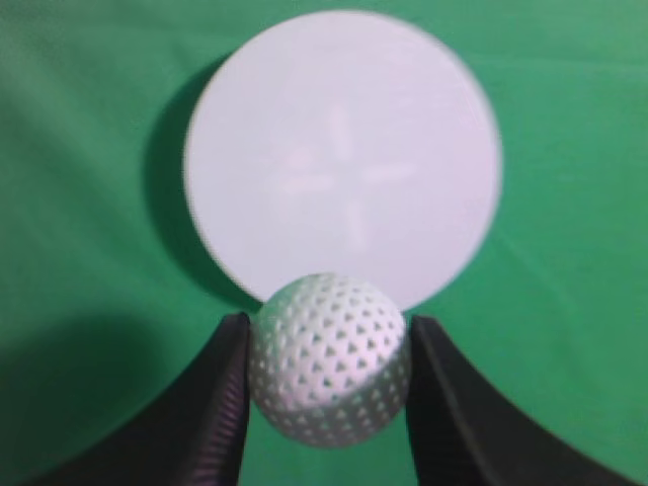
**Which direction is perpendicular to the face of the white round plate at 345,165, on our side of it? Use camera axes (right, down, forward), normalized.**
(0.06, 0.25, -0.97)

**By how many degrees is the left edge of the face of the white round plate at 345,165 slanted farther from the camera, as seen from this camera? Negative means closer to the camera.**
-6

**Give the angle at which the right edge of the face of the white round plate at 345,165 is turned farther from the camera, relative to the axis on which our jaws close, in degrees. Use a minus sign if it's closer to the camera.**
4

